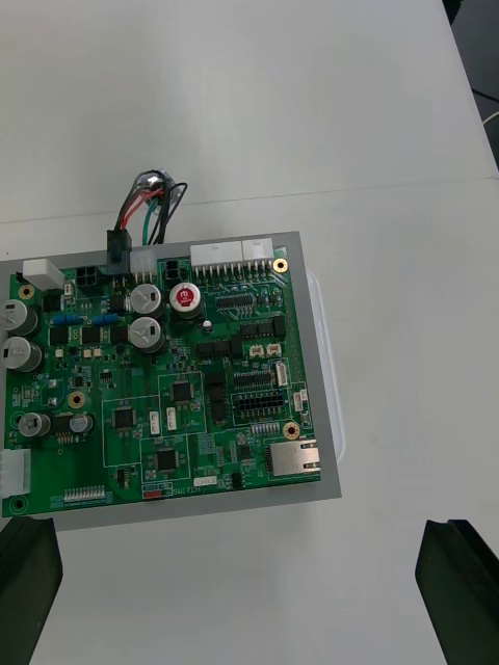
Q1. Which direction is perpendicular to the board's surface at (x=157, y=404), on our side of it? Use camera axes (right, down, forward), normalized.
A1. [0.02, -0.24, -0.97]

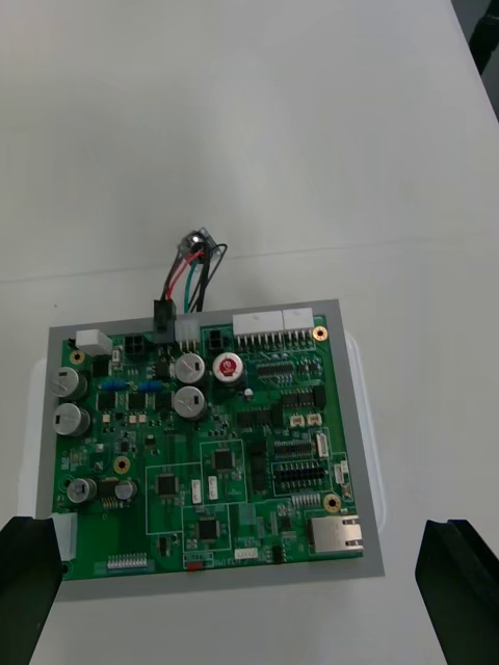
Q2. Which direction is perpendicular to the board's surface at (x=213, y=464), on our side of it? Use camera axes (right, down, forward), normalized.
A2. [-0.05, -0.32, -0.95]

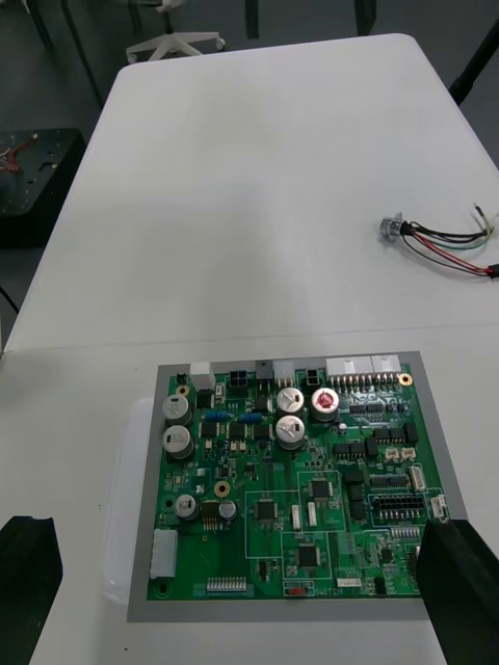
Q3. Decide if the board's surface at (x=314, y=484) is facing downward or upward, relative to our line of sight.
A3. Up

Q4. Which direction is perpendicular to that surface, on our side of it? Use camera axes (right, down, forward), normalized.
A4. [-0.10, -0.56, -0.82]

